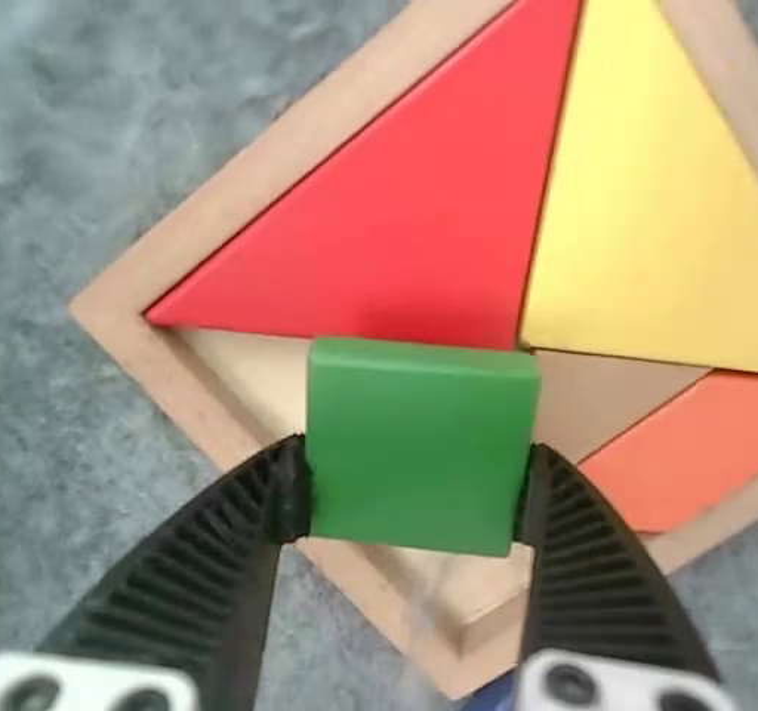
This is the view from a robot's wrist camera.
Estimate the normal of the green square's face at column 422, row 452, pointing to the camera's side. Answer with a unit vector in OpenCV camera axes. (-0.07, 0.36, -0.93)
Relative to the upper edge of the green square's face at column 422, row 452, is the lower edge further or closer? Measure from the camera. further
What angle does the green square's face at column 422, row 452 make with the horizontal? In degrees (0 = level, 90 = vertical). 4°
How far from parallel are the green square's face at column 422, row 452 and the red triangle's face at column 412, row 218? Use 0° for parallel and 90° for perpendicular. 6°
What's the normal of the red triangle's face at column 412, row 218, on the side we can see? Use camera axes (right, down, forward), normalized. (0.02, 0.31, -0.95)
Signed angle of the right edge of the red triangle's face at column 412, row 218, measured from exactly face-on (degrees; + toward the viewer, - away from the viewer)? -4
